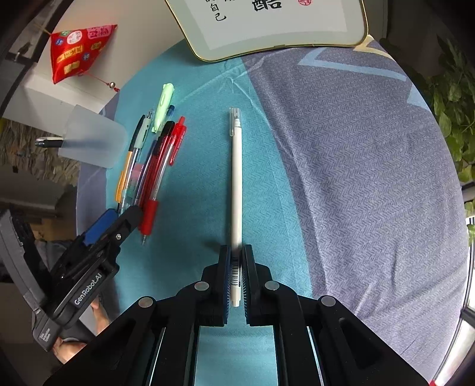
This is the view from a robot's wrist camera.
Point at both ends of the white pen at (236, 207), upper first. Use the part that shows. (237, 107) and (235, 306)
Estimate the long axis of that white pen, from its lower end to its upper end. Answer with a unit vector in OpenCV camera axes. (0.01, -0.97, 0.23)
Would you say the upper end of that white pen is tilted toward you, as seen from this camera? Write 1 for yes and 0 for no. 0
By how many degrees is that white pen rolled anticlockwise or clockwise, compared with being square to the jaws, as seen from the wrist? 0°.
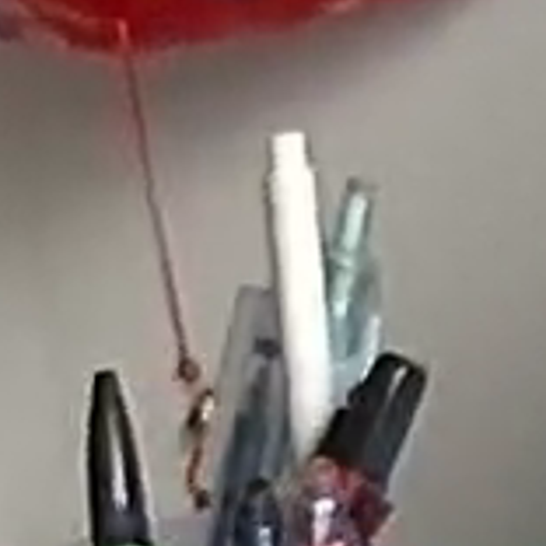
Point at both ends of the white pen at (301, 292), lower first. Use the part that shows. (317, 456) and (288, 127)
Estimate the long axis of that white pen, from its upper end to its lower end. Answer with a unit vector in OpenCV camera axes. (0.10, 0.99, 0.07)
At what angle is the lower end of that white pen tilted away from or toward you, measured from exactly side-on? Away by 4°.
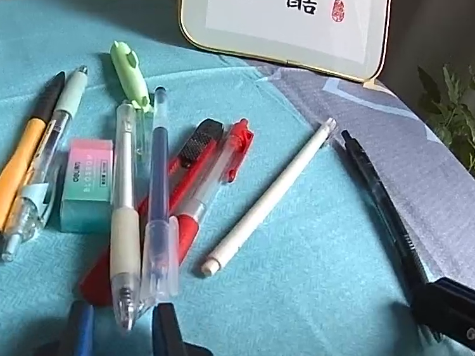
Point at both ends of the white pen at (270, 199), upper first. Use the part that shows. (334, 118) and (202, 276)
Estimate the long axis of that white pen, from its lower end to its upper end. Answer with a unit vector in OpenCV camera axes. (0.49, -0.47, 0.73)
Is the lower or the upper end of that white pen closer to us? Lower.
